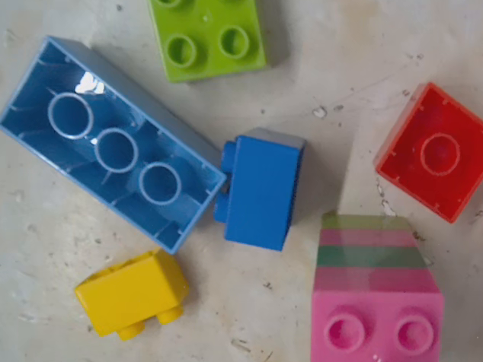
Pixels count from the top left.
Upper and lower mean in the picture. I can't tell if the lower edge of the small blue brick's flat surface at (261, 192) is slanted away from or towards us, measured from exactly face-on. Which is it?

away

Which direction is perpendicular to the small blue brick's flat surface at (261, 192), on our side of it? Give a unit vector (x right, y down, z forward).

(-0.15, 0.20, -0.97)

